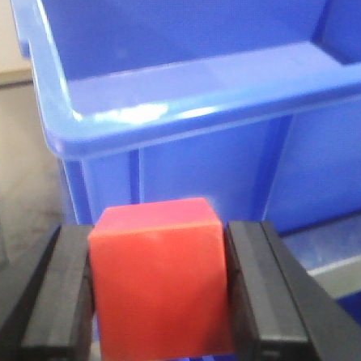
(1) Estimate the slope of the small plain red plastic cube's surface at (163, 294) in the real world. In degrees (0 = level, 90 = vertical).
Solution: 52 degrees.
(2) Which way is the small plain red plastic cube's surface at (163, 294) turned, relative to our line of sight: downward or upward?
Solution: Downward.
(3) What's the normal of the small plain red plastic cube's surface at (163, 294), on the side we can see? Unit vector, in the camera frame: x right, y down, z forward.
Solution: x=0.12, y=0.13, z=-0.98
